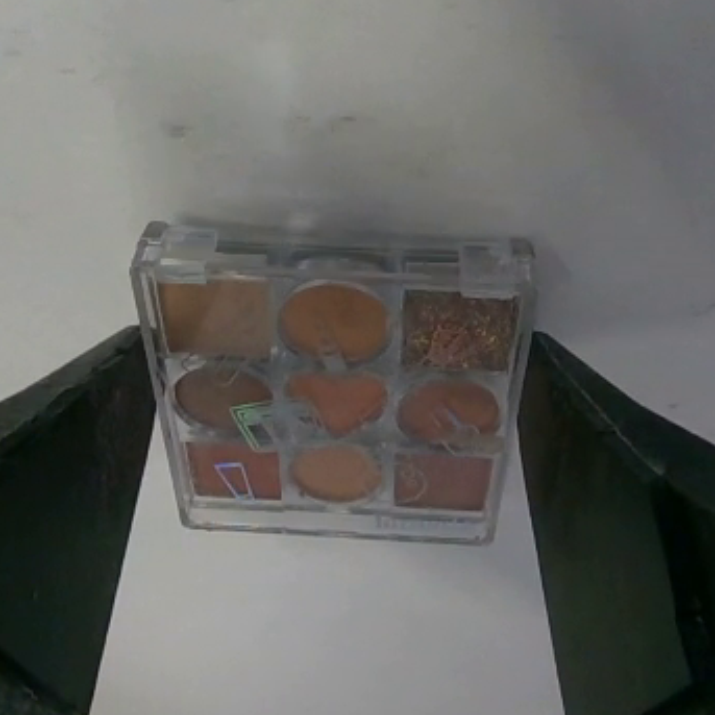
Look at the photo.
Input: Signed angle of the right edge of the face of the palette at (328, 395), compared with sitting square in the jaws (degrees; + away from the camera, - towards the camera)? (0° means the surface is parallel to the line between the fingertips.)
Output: -4
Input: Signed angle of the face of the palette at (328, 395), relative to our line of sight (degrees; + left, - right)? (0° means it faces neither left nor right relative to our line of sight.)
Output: 8
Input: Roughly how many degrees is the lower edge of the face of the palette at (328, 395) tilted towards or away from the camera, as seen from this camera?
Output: 42° away
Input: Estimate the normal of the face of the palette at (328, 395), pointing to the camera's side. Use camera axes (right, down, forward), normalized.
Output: x=-0.08, y=0.63, z=-0.77
